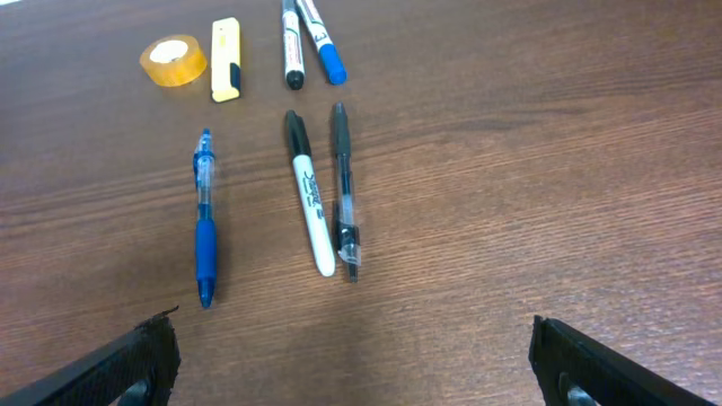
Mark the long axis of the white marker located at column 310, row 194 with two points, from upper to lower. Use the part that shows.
column 291, row 110 and column 328, row 276
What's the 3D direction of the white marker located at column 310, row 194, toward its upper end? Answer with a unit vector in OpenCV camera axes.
x=-0.25, y=-0.80, z=0.54
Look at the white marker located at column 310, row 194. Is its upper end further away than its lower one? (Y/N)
Y
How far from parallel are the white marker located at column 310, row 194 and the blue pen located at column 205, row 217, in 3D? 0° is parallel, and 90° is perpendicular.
4°
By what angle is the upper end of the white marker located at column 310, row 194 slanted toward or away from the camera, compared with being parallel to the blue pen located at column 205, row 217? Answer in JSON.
{"direction": "toward", "degrees": 4}
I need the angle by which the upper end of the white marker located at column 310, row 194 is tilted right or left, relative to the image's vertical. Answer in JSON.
{"direction": "left", "degrees": 13}
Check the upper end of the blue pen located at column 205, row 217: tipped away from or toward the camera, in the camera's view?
Away
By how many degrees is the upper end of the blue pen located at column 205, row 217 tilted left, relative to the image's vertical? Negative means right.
1
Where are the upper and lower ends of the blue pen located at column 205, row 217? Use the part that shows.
column 203, row 128 and column 206, row 307
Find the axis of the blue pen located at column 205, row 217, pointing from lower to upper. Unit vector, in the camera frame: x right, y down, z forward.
x=-0.27, y=-0.75, z=0.60
